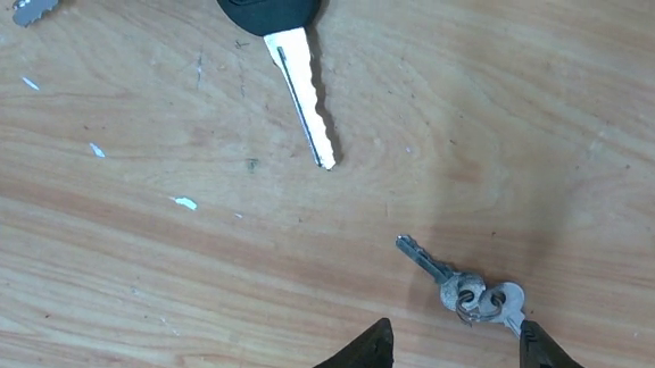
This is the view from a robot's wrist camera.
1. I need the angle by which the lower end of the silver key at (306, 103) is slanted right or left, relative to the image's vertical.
18° right.
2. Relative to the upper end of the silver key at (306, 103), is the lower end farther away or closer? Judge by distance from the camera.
Farther away.
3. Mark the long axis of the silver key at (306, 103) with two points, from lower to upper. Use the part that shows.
(328, 170) and (283, 30)
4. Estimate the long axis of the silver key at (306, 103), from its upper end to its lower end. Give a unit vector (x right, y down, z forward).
[0.28, 0.92, 0.29]
